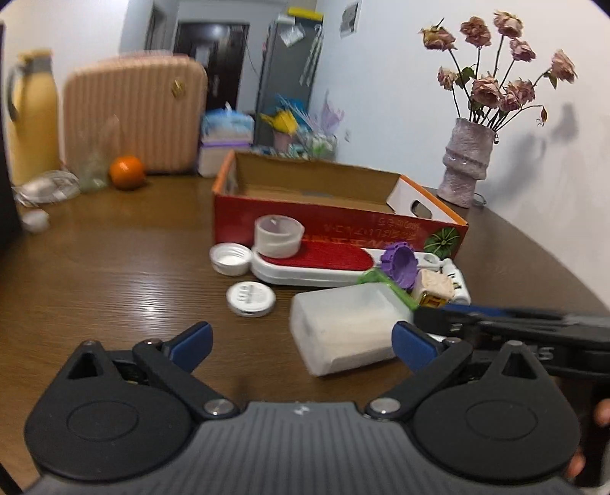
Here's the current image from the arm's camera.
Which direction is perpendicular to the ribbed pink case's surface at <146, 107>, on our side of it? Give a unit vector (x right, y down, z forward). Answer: x=0.31, y=0.50, z=-0.81
